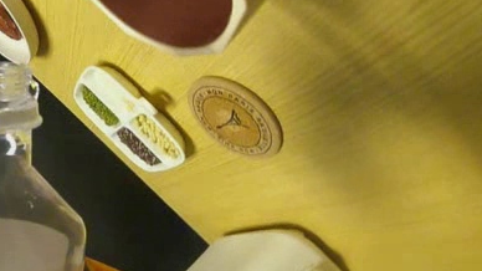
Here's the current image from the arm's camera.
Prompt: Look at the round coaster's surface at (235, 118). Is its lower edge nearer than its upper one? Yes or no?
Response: No.

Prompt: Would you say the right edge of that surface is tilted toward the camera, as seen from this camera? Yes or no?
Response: Yes.

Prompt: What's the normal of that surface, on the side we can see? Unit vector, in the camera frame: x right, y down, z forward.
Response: (-0.55, 0.68, -0.49)

